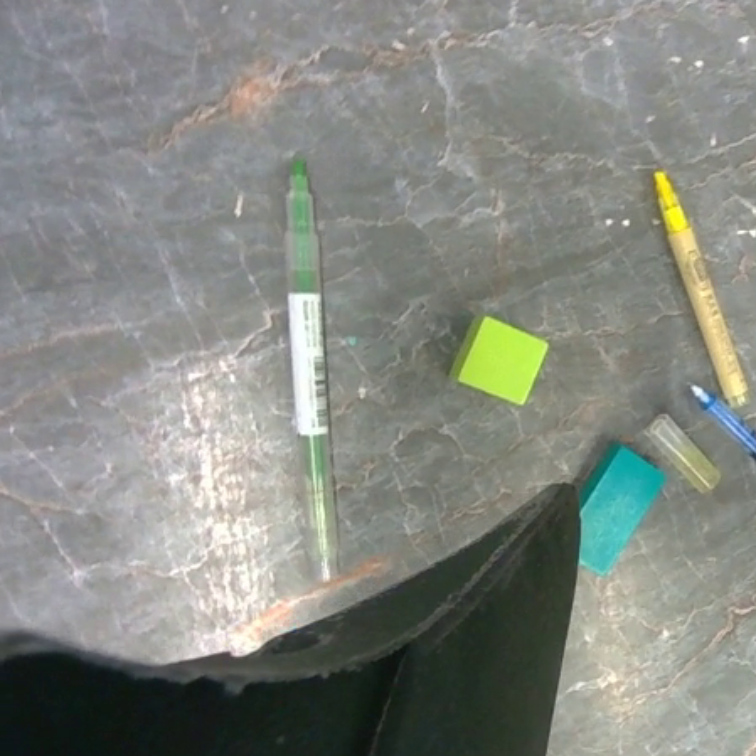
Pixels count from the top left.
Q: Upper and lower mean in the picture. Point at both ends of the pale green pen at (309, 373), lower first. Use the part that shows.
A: (325, 580) and (295, 158)
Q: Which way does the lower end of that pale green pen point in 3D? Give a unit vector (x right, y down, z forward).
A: x=0.05, y=1.00, z=0.06
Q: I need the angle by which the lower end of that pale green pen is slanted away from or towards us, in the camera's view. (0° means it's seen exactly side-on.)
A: 3 degrees away from us
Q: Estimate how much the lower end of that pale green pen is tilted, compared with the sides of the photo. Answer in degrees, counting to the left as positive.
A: -4
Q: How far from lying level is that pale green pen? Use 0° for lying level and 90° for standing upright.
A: 1 degree
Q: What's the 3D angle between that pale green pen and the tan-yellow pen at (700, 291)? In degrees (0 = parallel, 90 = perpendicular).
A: 20 degrees
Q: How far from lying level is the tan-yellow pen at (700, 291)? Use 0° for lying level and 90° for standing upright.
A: 3 degrees
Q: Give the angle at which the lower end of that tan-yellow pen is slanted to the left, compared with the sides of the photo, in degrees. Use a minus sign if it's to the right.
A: -20
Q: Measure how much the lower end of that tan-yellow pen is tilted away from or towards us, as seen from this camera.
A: 3 degrees away from us
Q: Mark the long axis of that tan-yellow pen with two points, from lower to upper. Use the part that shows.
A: (741, 405) and (656, 172)
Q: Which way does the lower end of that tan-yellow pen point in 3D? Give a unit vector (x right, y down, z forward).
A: x=0.39, y=0.92, z=0.01
